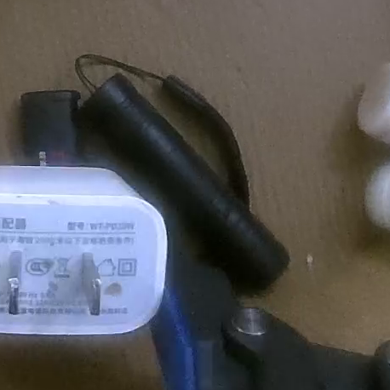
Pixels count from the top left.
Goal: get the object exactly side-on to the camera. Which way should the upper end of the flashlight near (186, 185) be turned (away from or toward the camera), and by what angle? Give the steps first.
Ends: upper (95, 88); lower (275, 282)
Axis, lower to upper (right, down, forward): [-0.67, -0.72, -0.17]
Result: Turn it 9° away from the camera.
